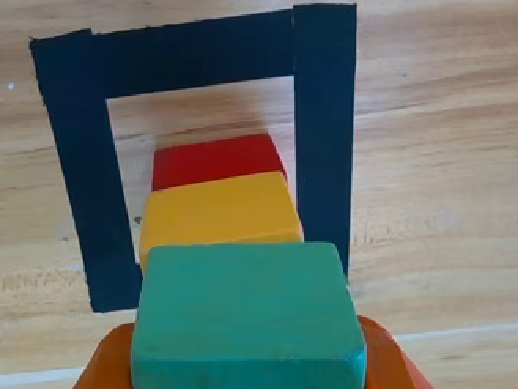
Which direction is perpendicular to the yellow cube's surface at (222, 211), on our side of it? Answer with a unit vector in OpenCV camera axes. (-0.12, -0.88, -0.46)
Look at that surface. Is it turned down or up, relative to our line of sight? up
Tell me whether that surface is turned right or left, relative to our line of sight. left
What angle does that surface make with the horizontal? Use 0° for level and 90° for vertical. 86 deg
